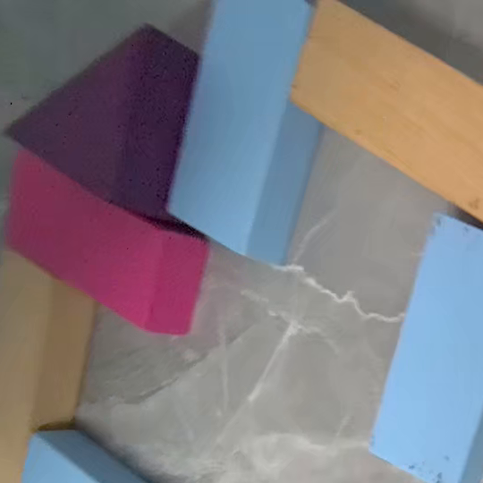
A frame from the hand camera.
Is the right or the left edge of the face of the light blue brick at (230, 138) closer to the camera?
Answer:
Right
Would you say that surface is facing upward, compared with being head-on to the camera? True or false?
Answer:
True
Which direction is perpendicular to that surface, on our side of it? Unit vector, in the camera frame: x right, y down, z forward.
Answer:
[-0.65, -0.12, -0.75]
